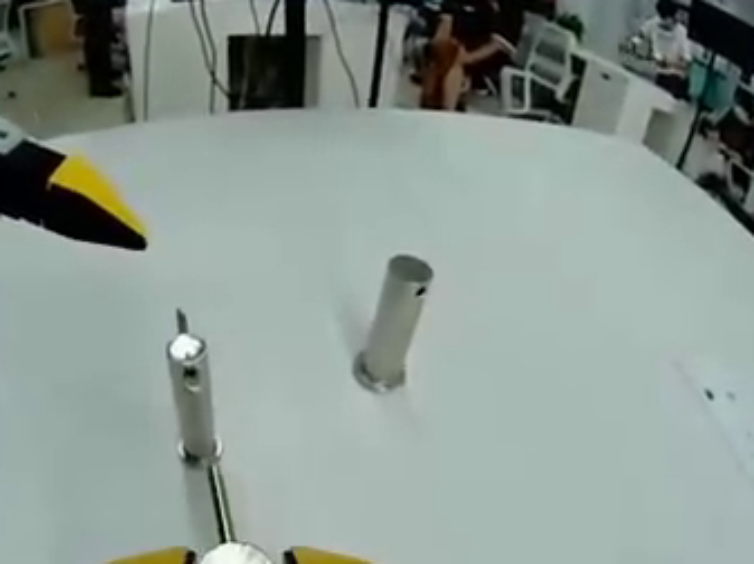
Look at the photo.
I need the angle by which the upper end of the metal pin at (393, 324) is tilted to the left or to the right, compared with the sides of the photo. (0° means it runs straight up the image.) 16 deg right.
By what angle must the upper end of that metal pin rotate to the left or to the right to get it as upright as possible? 0 deg.
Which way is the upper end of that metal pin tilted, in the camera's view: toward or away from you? Toward.
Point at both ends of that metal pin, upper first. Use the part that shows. (411, 256) and (372, 391)
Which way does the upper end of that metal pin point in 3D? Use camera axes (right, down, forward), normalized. (0.19, -0.80, -0.57)
